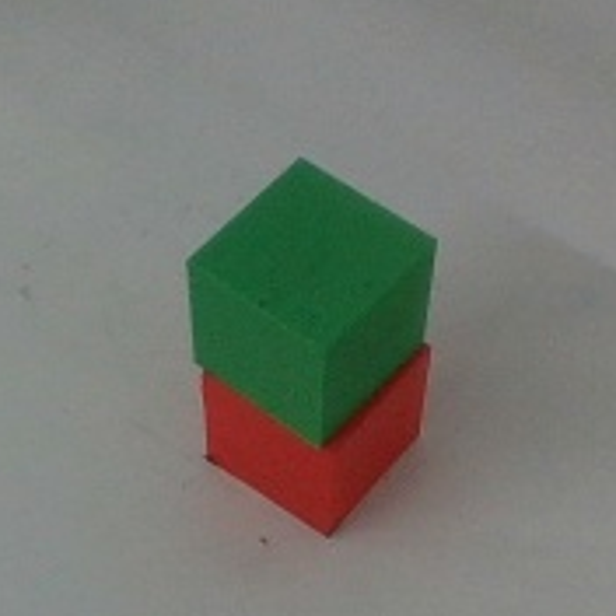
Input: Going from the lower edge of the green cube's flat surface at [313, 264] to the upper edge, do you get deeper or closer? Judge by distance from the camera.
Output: Deeper
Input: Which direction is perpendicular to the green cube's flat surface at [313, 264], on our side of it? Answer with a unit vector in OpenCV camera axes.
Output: [-0.01, -0.59, -0.81]
